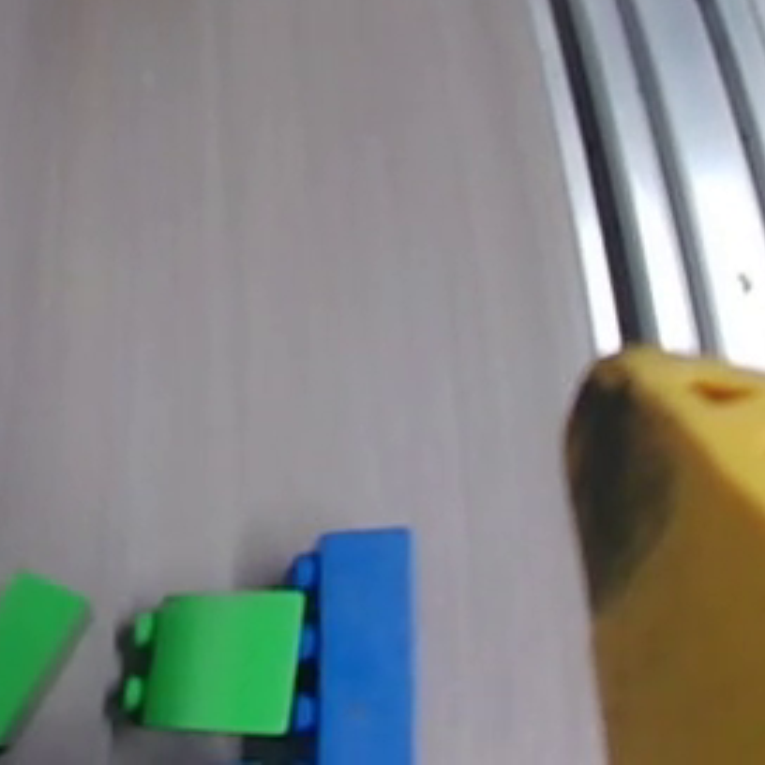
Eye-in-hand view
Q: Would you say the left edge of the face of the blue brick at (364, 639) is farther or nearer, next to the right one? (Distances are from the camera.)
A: nearer
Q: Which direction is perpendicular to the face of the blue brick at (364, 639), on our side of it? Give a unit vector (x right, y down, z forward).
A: [0.17, -0.33, -0.93]
